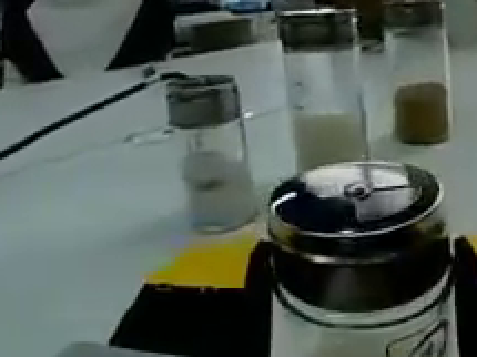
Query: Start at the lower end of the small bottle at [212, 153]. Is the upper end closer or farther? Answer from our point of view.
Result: closer
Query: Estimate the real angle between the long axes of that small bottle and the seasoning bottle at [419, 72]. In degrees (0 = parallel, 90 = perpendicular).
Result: 2°
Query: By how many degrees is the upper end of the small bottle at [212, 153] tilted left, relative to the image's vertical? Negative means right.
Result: 12
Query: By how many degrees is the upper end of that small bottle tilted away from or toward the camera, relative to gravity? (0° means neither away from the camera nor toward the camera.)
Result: 3° away
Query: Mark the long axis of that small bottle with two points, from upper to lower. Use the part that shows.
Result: [197, 75] and [229, 230]
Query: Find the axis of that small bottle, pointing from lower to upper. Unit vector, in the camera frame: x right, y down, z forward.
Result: (-0.18, -0.93, -0.33)
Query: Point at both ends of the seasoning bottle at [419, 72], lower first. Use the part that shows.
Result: [426, 144] and [412, 0]
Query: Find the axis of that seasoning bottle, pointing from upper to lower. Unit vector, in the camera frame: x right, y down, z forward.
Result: (0.18, 0.92, 0.36)
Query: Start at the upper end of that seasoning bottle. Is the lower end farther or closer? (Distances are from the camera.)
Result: farther
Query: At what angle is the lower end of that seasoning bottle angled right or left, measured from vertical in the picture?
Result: 6° right
